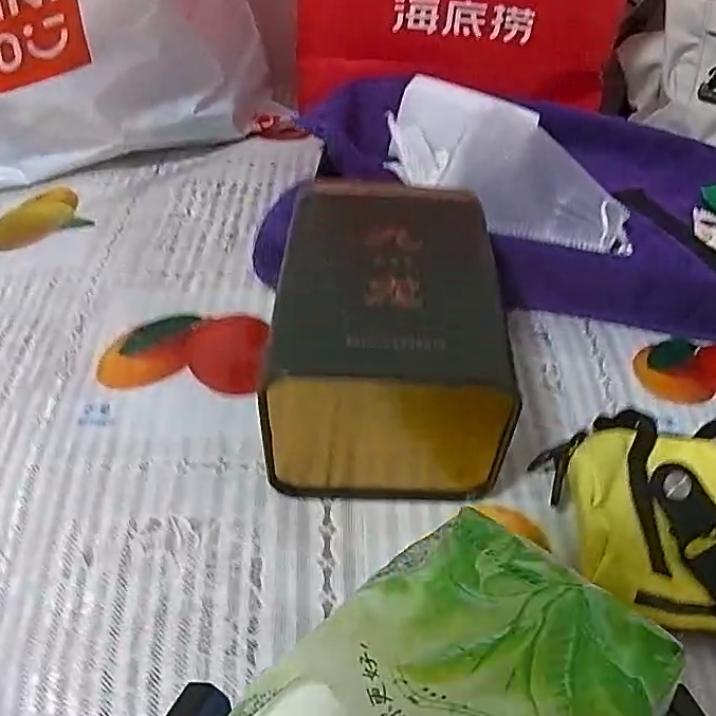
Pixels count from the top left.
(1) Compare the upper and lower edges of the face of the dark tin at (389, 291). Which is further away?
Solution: The upper edge.
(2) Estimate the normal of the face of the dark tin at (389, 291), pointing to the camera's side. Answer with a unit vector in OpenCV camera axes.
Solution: [0.03, -0.72, -0.70]
